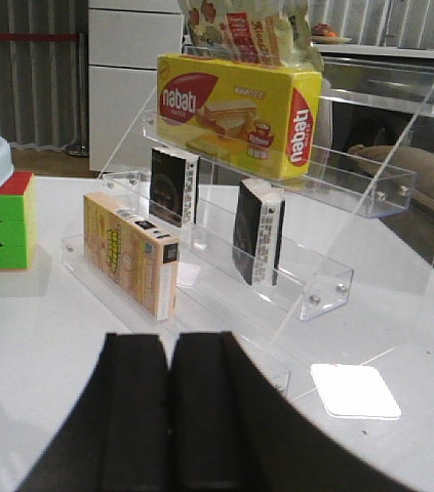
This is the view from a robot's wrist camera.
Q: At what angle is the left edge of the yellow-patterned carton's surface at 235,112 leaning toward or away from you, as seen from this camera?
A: 47° away
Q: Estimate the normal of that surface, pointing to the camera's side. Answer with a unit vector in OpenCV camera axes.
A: [-0.75, 0.23, -0.62]
